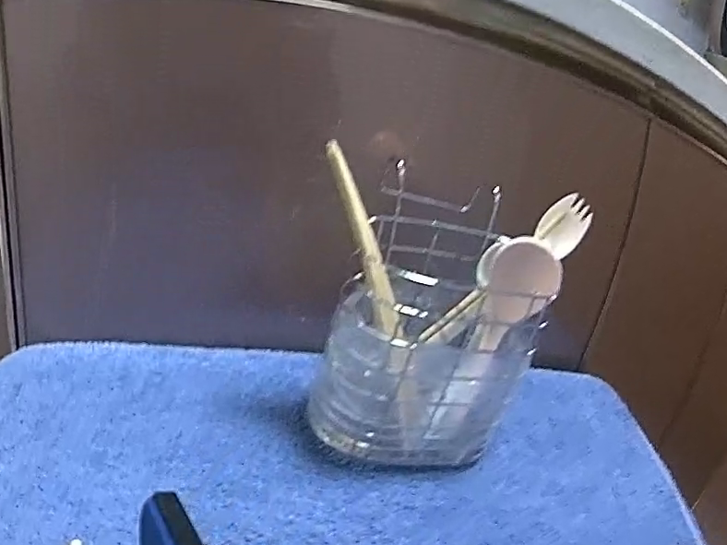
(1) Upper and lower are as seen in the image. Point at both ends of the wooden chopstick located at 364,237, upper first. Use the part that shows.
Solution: 328,141 and 393,337
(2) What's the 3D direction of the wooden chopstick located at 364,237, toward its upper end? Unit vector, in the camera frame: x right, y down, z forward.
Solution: (-0.29, -0.91, -0.29)
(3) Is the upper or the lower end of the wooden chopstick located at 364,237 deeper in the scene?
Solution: the lower end
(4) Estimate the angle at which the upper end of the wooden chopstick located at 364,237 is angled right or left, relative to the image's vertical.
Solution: 18 deg left
